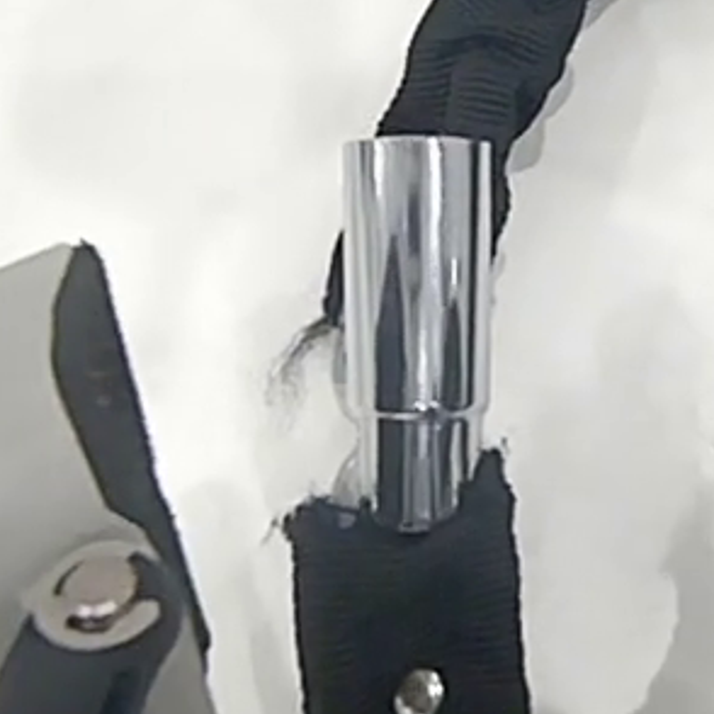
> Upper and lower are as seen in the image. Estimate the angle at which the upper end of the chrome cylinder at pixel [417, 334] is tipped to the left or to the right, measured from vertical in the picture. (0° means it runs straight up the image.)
0 deg.
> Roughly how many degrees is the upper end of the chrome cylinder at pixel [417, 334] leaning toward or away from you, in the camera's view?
1 deg away.
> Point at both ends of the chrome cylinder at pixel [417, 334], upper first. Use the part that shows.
[419, 136] and [416, 530]
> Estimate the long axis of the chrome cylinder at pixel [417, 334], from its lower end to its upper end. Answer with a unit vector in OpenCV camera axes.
(0.01, -1.00, 0.00)
